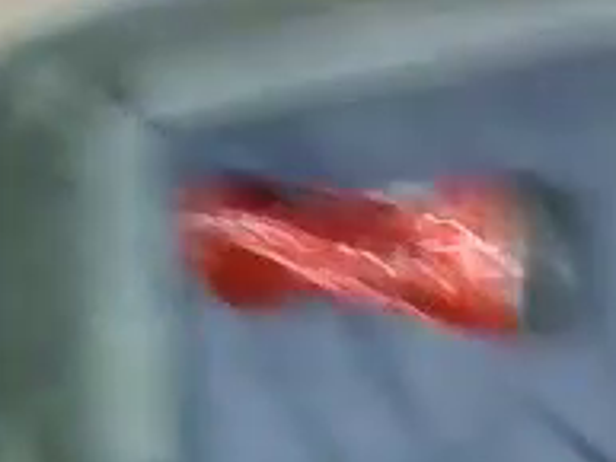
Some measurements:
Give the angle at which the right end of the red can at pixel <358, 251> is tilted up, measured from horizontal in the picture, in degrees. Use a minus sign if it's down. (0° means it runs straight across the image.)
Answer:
-6
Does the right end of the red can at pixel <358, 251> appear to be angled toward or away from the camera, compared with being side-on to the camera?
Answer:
Toward.
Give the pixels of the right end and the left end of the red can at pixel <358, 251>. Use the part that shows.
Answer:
<538, 270> and <177, 235>
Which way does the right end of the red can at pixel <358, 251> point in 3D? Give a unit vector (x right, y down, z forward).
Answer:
x=0.80, y=0.06, z=-0.60
